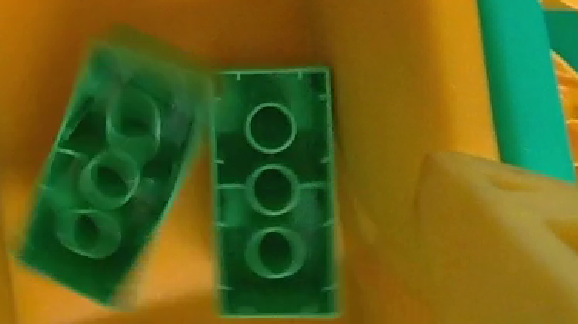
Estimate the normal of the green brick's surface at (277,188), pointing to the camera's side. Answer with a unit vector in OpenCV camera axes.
x=0.22, y=0.25, z=-0.94
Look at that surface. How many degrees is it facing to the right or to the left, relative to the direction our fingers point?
To the right by 6 degrees
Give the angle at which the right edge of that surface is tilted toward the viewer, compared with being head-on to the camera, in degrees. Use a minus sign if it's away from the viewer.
-12
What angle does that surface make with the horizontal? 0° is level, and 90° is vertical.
2 degrees
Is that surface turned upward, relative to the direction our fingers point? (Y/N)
Y
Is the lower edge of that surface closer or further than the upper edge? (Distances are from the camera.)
Further
